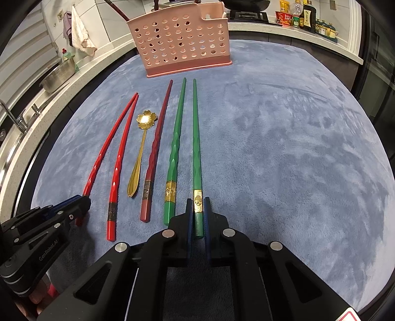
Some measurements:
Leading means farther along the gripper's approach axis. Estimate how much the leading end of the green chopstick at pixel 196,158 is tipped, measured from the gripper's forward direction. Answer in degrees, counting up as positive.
43
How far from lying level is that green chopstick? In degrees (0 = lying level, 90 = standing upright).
1°
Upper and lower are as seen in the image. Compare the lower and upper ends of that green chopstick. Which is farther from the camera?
upper
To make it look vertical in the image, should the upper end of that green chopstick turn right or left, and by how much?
turn it right by 2°
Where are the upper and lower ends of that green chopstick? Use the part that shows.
194,79 and 199,237
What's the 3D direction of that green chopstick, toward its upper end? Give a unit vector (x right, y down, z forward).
(-0.03, -0.82, 0.57)
